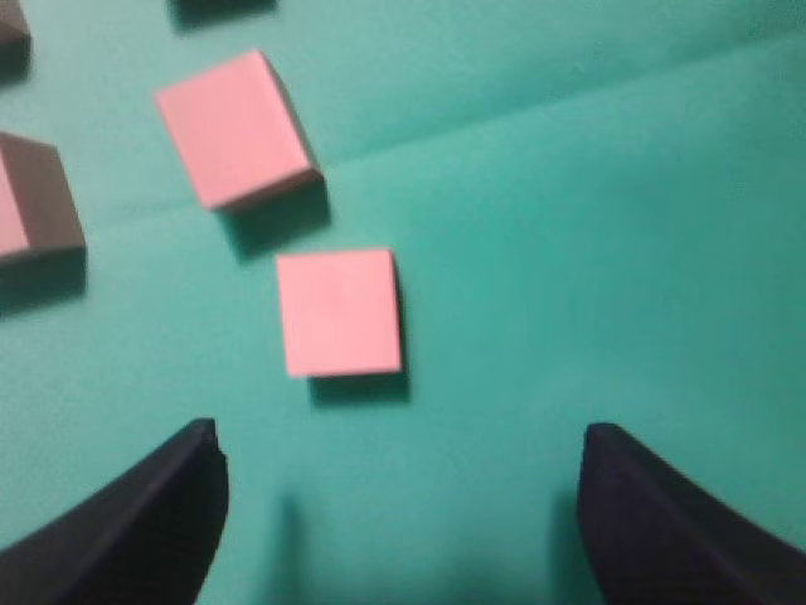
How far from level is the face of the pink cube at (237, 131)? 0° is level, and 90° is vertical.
2°
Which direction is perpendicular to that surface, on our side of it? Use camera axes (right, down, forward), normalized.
[0.00, 0.11, -0.99]
